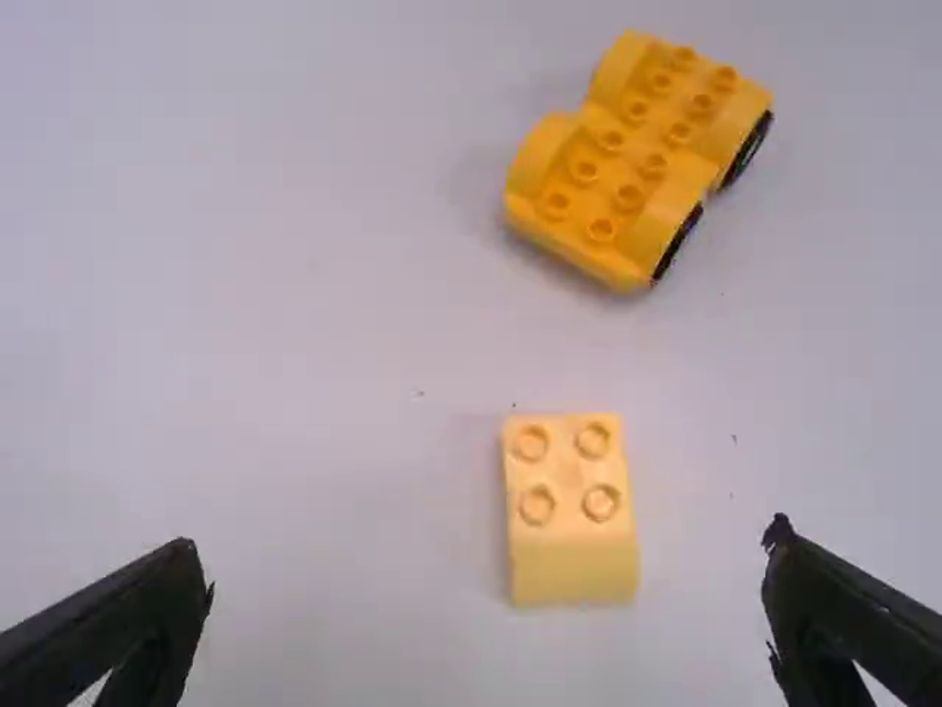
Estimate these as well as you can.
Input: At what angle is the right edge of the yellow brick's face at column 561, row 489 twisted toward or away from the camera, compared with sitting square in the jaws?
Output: 0 degrees
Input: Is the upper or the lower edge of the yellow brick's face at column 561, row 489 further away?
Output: The upper edge
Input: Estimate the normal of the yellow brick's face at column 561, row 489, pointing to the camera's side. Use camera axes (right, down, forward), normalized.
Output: (-0.02, -0.39, -0.92)
